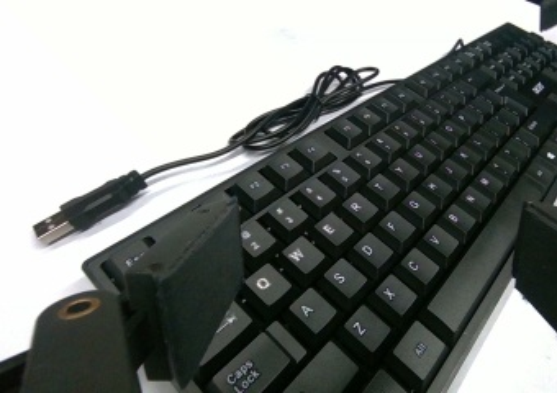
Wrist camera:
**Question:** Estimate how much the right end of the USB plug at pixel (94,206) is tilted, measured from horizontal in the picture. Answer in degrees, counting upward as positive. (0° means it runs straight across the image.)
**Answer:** 30

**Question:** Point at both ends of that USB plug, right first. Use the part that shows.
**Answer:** (142,178) and (38,237)

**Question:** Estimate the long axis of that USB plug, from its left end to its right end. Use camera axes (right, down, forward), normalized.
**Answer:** x=0.74, y=-0.56, z=0.36

